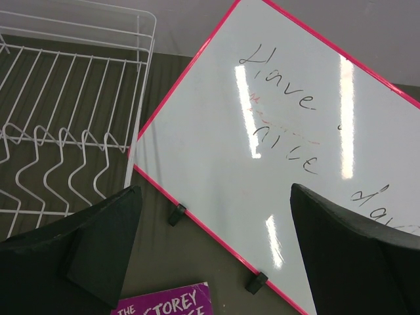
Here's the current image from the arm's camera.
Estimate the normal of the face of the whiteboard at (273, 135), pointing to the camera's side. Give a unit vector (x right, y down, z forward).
(-0.21, 0.03, -0.98)
